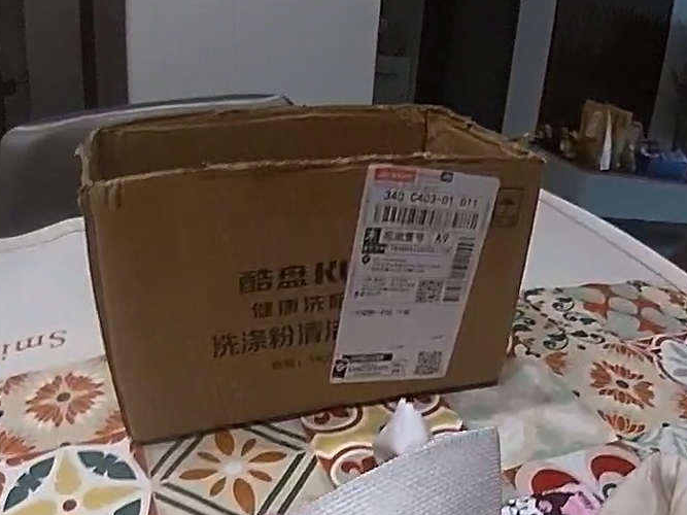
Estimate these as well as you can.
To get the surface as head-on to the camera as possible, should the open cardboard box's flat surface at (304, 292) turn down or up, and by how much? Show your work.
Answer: Normal (right, down, forward): x=0.31, y=0.41, z=-0.86
Result: turn it up by 28 degrees
